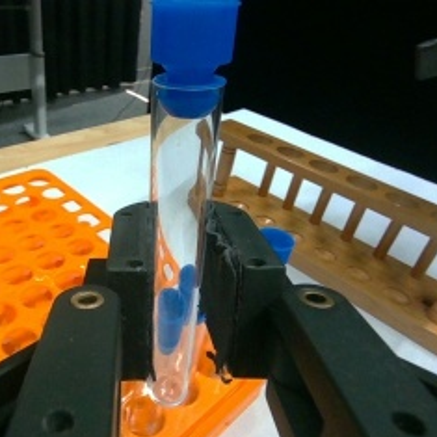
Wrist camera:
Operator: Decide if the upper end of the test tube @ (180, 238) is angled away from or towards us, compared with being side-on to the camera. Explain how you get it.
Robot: Ends: upper (187, 75); lower (172, 405)
Axis, lower to upper (right, down, forward): (0.08, -0.86, -0.50)
Result: towards us
